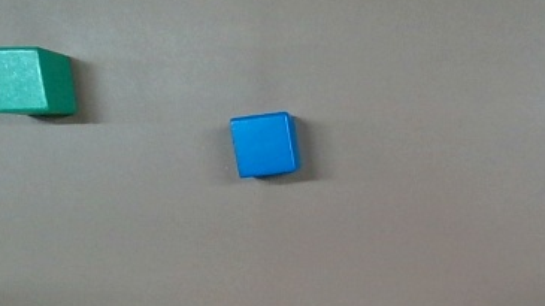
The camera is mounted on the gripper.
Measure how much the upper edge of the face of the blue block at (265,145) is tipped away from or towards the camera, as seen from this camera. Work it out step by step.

Normal (right, down, forward): (-0.18, 0.03, -0.98)
Result: 1° towards the camera

